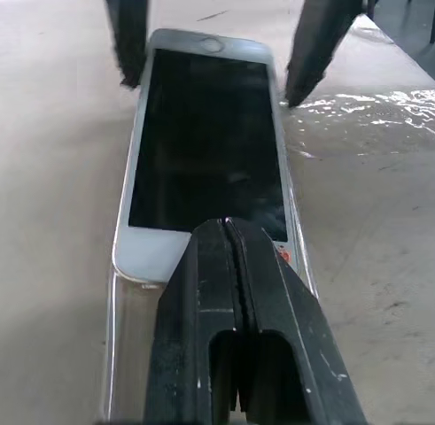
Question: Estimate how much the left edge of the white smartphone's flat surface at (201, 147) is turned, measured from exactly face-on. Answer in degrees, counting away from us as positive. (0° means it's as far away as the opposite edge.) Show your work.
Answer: Normal (right, down, forward): [0.14, -0.48, -0.86]
Result: -7

